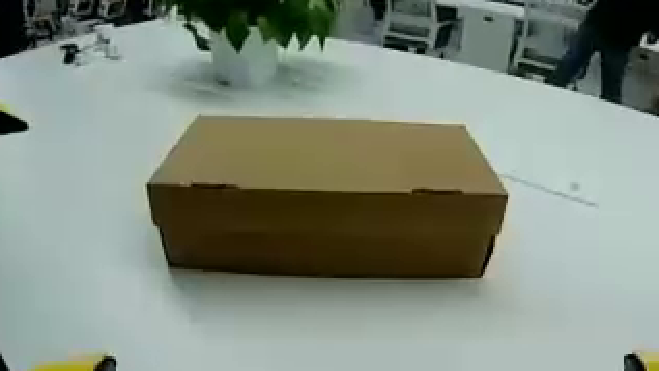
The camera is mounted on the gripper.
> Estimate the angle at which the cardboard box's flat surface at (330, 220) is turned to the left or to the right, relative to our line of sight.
2° left
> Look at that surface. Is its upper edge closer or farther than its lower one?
closer
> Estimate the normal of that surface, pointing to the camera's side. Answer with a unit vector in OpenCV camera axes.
(-0.03, 0.51, -0.86)
